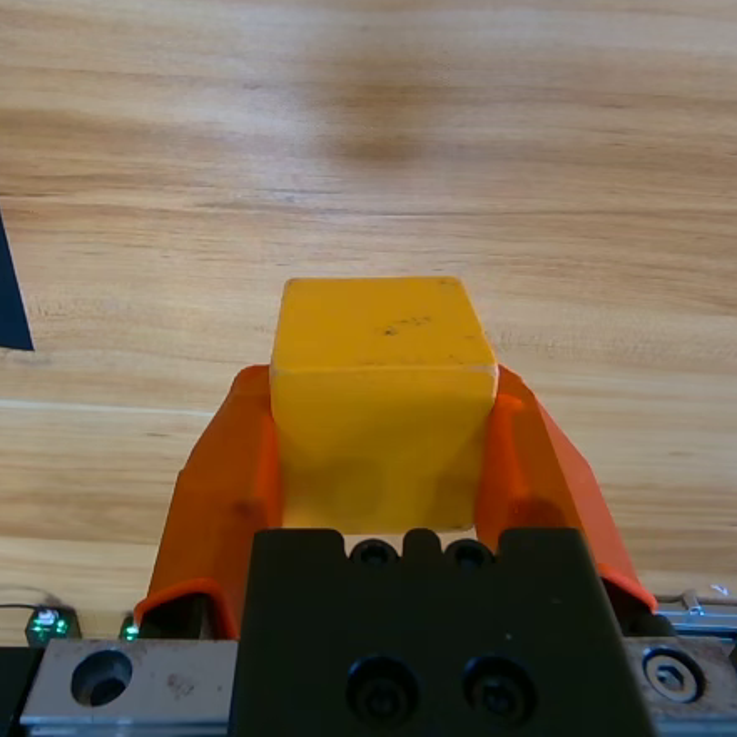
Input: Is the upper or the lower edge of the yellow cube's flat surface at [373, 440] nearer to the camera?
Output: upper
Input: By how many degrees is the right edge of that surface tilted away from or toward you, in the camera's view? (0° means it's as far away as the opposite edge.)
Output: away by 4 deg
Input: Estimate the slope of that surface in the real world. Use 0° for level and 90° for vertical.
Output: 5 deg
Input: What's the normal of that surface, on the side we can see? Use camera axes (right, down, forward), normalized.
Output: x=0.05, y=0.53, z=-0.85
